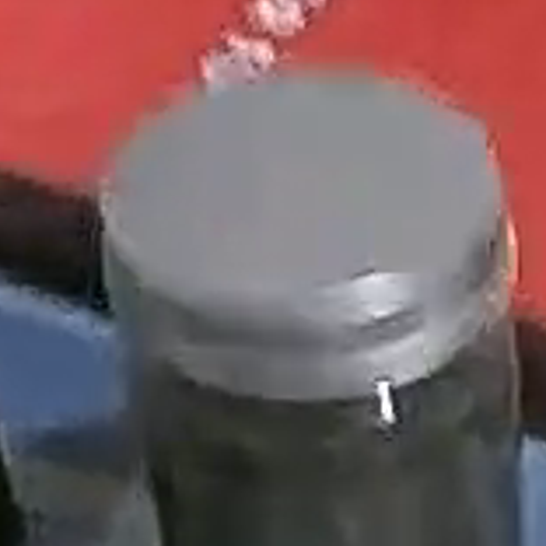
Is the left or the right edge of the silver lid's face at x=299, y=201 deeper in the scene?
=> Left.
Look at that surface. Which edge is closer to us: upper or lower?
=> Lower.
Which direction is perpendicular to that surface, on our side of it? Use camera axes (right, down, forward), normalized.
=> x=-0.11, y=-0.75, z=-0.66
